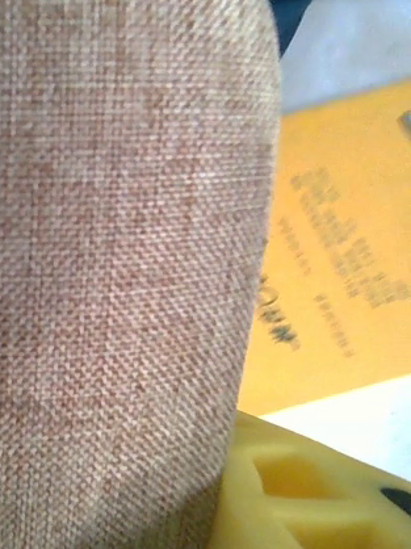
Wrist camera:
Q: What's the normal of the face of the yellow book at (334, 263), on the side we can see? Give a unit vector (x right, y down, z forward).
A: [0.27, -0.26, -0.93]
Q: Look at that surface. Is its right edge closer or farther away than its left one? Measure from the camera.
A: farther away
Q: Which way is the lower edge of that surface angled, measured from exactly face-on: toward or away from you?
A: toward
